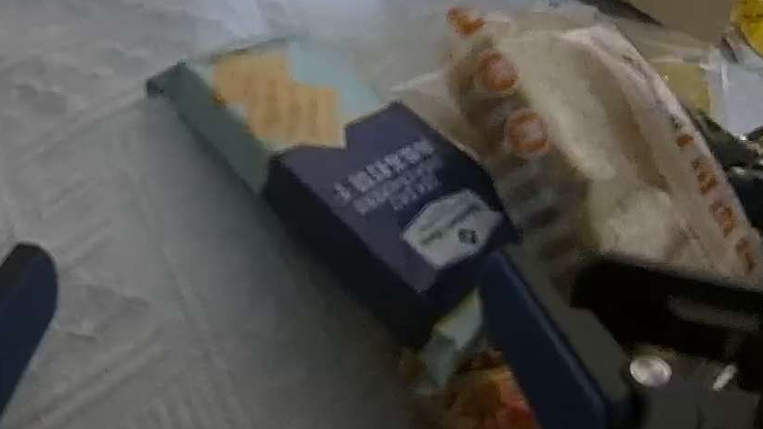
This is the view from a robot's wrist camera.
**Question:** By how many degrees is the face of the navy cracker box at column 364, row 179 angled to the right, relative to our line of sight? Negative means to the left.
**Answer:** 16

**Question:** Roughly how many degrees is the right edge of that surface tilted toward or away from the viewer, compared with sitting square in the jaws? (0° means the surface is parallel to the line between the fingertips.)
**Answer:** 4° away from the viewer

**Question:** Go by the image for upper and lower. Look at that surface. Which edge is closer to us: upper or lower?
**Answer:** the lower edge

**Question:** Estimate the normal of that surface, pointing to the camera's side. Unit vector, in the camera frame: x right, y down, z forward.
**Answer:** [0.23, -0.59, -0.77]

